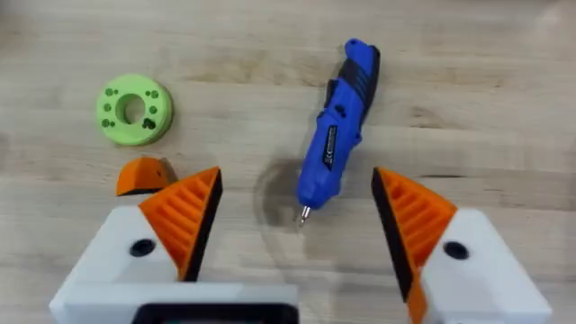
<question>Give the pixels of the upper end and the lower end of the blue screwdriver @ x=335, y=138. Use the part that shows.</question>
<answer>x=372, y=44 and x=301, y=226</answer>
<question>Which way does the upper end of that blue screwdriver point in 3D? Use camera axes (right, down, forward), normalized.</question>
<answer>(0.37, -0.93, 0.07)</answer>
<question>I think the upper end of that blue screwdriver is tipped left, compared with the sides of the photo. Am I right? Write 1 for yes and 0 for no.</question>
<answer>0</answer>
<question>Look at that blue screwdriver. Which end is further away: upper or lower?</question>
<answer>the upper end</answer>
